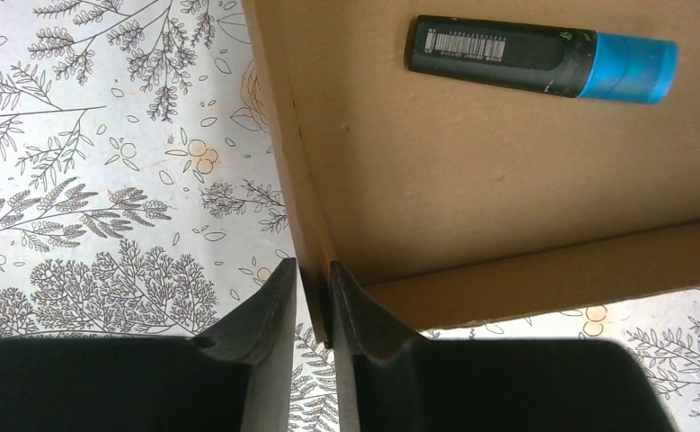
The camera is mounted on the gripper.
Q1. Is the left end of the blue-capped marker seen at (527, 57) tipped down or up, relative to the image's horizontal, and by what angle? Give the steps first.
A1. Ends: left (409, 40); right (675, 78)
Result: Up by 8 degrees

